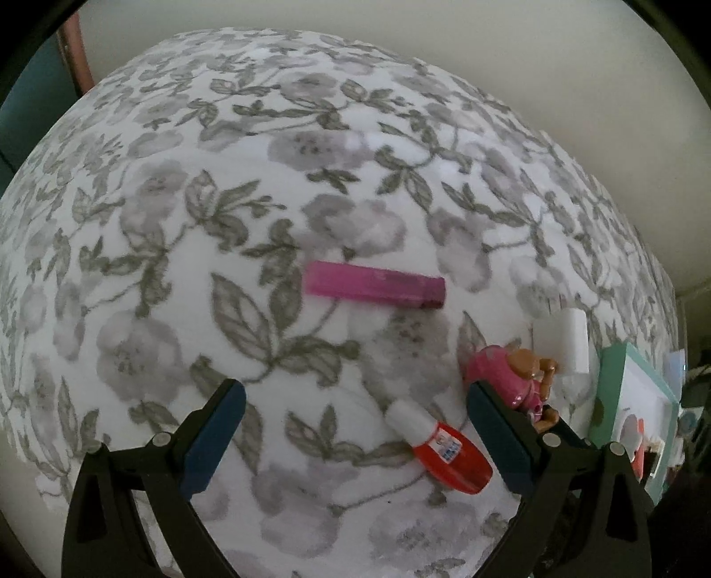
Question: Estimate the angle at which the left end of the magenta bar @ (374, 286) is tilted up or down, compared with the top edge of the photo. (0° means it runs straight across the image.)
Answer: up by 9 degrees

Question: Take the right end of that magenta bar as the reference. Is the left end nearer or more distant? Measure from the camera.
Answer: nearer

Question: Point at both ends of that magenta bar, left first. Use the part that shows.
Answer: (304, 276) and (444, 298)

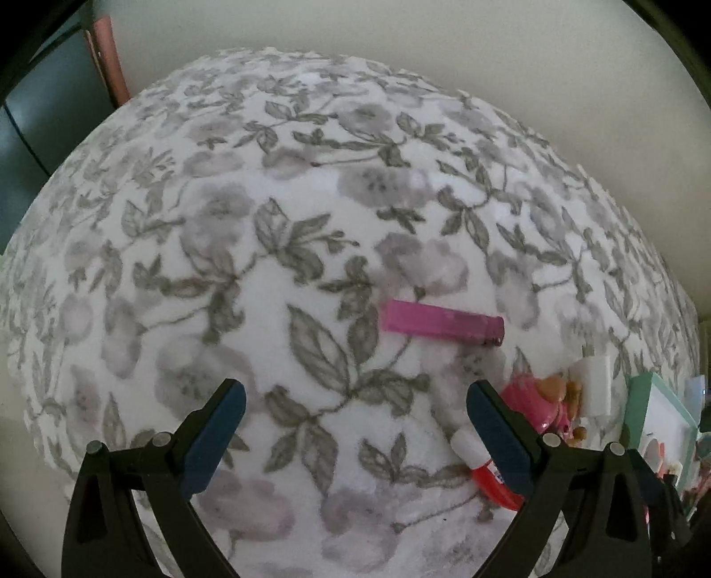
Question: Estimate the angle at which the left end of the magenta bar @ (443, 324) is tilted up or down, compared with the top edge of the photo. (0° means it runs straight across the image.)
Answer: up by 9 degrees

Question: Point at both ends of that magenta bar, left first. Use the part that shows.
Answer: (382, 314) and (504, 334)

